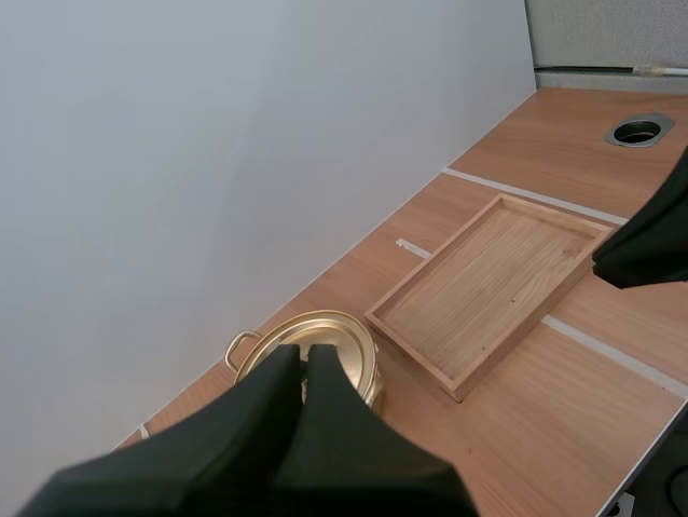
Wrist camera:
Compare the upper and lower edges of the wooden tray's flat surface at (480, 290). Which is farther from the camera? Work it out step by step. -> Normal (right, down, forward): [-0.40, -0.68, -0.61]
Result: The upper edge.
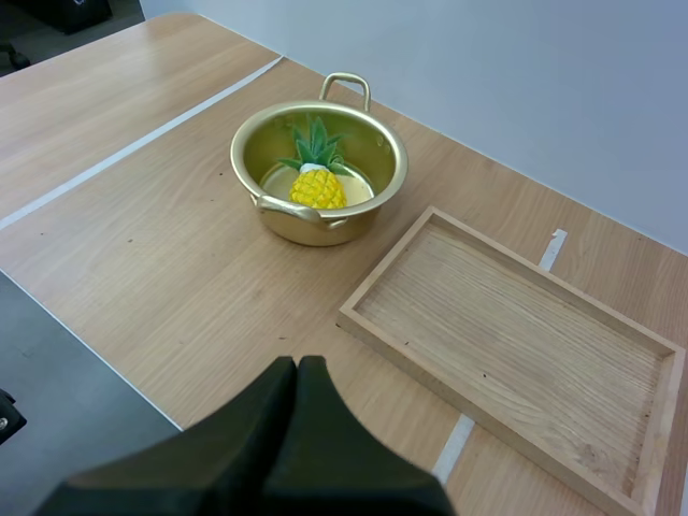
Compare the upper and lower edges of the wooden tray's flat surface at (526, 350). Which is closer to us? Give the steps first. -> Normal (right, down, forward): [0.09, -0.59, -0.81]
Result: The lower edge.
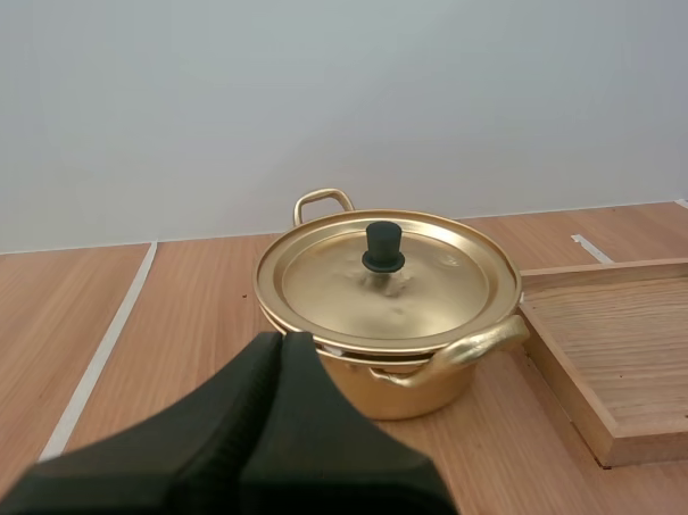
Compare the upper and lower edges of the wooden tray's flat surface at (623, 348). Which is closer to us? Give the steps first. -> Normal (right, down, forward): [-0.03, -0.85, -0.52]
Result: The lower edge.
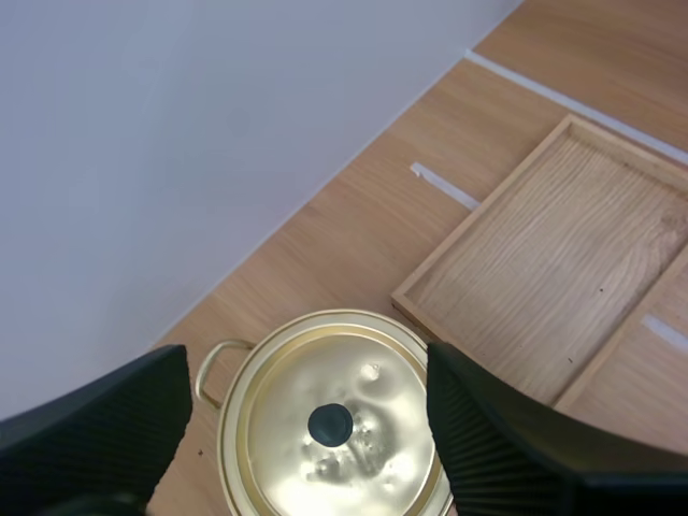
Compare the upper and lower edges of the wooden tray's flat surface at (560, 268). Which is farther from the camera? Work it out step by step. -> Normal (right, down, forward): [-0.19, -0.41, -0.89]
Result: The upper edge.
